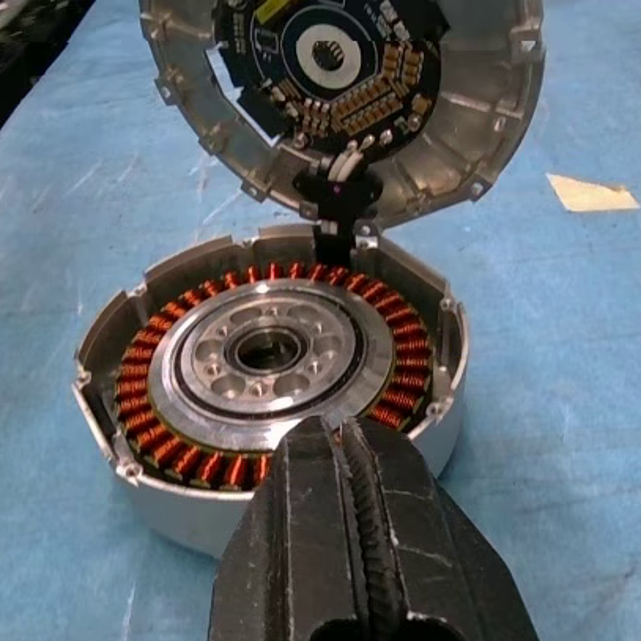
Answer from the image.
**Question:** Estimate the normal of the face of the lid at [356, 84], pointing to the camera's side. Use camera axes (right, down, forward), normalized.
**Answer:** x=-0.36, y=0.67, z=-0.65

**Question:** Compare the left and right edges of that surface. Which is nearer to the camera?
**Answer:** The right edge

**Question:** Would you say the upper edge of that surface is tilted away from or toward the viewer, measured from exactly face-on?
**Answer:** Toward

